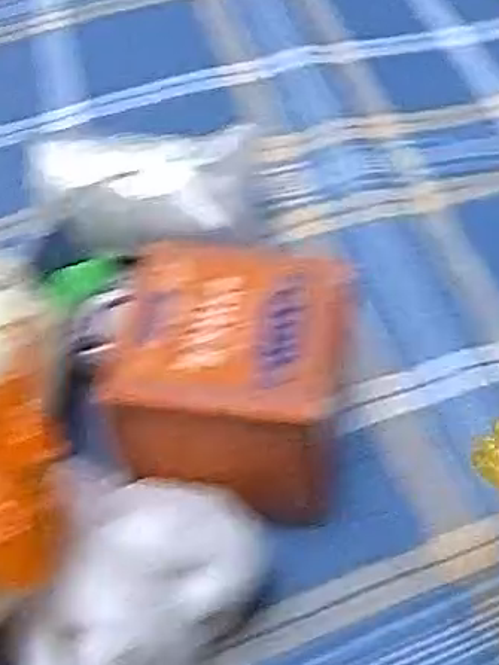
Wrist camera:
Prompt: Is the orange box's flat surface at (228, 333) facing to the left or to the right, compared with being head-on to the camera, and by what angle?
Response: To the left by 6°

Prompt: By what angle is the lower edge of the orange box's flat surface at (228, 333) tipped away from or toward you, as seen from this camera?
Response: Toward me by 39°

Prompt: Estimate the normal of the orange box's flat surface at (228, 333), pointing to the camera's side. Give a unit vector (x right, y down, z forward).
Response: [-0.06, -0.63, -0.78]

